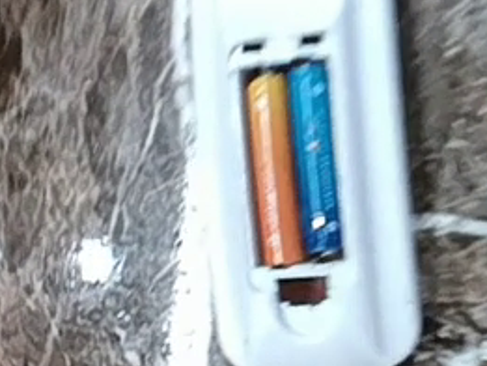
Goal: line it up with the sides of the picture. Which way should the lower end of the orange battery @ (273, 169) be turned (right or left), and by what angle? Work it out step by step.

Ends: lower (283, 266); upper (265, 73)
Result: Turn it left by 5°

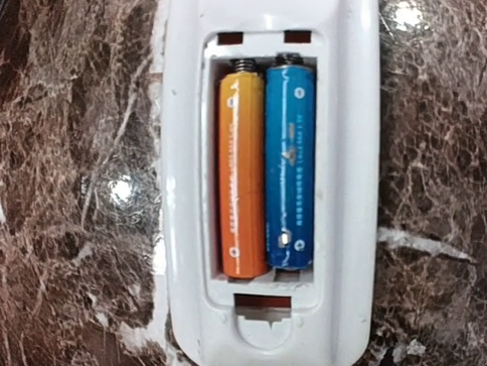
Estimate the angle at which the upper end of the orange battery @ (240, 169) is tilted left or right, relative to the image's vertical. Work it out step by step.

Ends: upper (242, 59); lower (242, 278)
Result: 0°

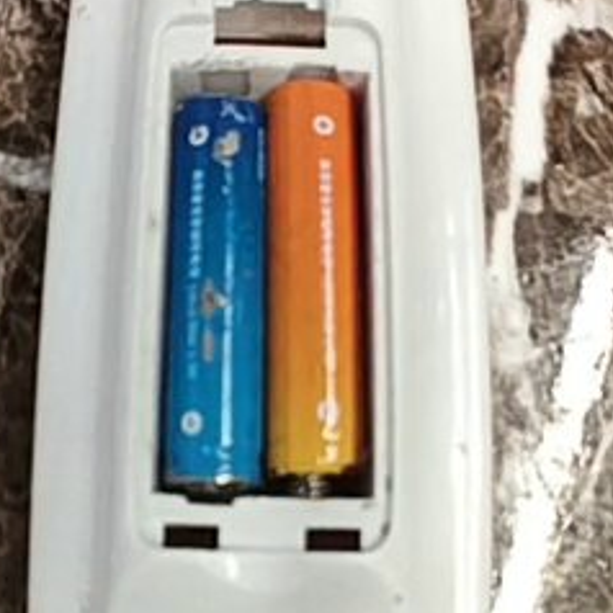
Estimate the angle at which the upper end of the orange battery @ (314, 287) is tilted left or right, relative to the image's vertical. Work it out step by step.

Ends: upper (305, 80); lower (319, 493)
Result: Left by 2°

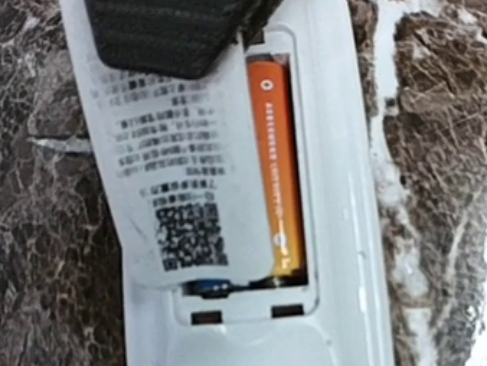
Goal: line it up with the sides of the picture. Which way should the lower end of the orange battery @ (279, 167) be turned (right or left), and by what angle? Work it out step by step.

Ends: lower (295, 276); upper (264, 58)
Result: Turn it left by 8°

